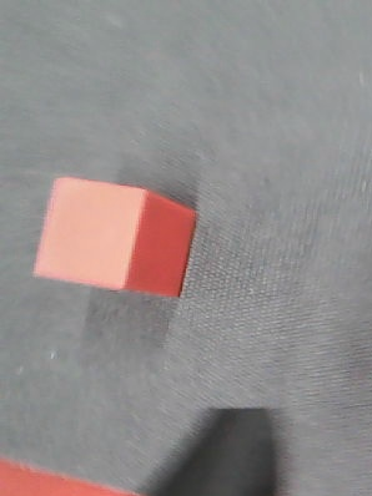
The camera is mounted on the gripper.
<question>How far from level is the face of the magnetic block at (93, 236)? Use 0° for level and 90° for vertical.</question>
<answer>2 degrees.</answer>
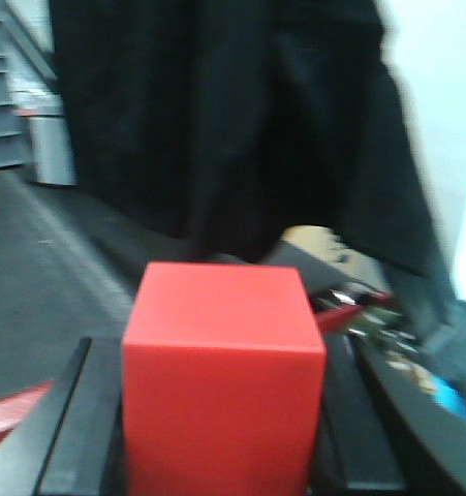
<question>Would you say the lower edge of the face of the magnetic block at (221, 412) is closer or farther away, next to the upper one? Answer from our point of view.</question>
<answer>Farther away.</answer>
